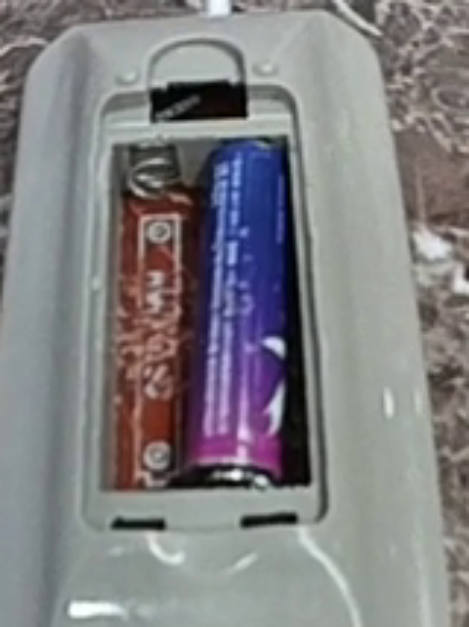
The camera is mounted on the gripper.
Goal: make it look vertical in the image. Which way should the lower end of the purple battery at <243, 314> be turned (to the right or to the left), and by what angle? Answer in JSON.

{"turn": "right", "degrees": 4}

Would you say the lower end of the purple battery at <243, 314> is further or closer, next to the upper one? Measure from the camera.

Closer

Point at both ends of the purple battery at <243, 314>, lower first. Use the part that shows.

<231, 487> and <253, 141>

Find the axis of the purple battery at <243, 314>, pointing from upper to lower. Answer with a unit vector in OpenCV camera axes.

(-0.06, 0.84, -0.54)

